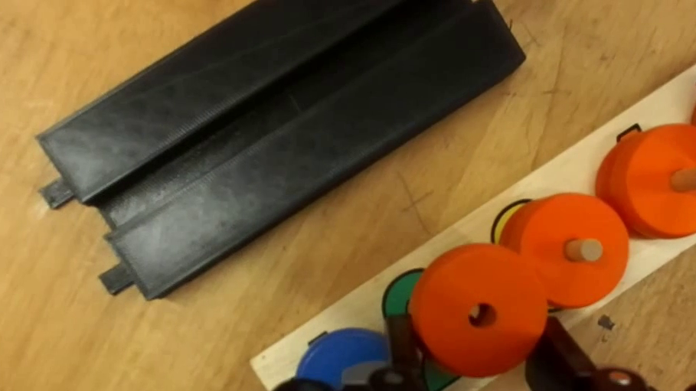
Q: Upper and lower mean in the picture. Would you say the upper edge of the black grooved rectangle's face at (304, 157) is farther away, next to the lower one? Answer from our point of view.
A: yes
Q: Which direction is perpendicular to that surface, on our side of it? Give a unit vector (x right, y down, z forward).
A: x=0.04, y=-0.12, z=-0.99
